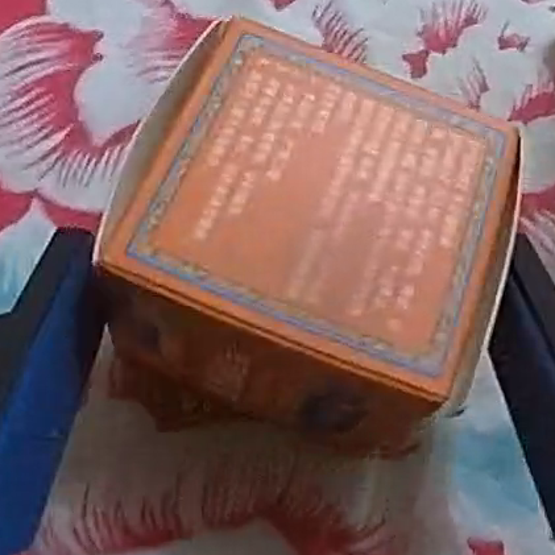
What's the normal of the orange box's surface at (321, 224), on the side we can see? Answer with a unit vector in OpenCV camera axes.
[0.10, -0.39, -0.91]
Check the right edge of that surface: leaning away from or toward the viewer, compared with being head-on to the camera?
Away from the viewer.
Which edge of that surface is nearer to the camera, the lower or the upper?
The lower edge.
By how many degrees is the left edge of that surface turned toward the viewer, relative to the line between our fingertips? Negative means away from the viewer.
6
